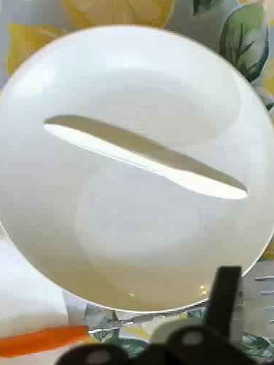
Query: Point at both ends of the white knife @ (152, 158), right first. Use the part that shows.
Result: (246, 196) and (47, 116)
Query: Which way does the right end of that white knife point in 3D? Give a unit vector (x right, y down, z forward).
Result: (0.93, 0.36, -0.01)
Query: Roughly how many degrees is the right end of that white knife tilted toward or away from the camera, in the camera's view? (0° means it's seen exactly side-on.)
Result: 0 degrees.
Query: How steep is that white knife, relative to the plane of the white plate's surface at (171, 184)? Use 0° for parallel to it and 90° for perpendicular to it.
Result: 8 degrees.
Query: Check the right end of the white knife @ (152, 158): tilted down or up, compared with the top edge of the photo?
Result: Down.
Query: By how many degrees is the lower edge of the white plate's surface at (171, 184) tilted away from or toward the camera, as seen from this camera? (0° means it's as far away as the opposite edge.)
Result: 16 degrees away.
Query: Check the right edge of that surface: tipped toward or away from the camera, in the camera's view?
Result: Toward.
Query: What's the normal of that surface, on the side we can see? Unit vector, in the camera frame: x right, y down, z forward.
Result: (-0.26, 0.27, -0.93)
